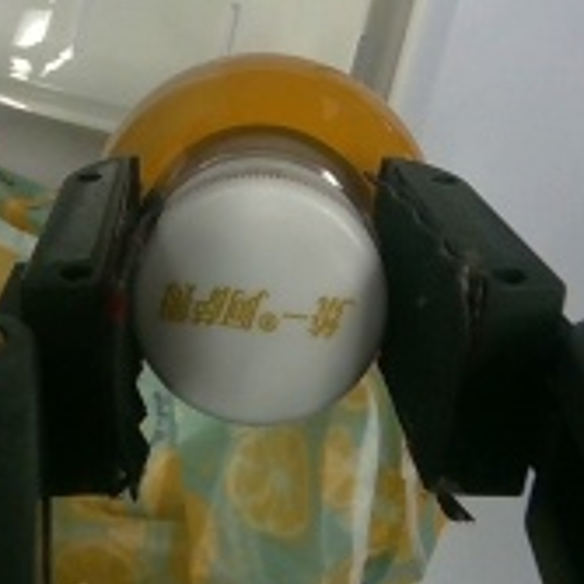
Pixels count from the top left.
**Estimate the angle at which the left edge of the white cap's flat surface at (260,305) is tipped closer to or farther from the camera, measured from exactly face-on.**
2 degrees closer to the camera

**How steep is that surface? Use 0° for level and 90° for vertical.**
5 degrees

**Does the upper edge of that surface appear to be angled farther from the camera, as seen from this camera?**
no

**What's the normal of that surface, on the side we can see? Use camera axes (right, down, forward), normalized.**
[0.08, 0.31, -0.95]

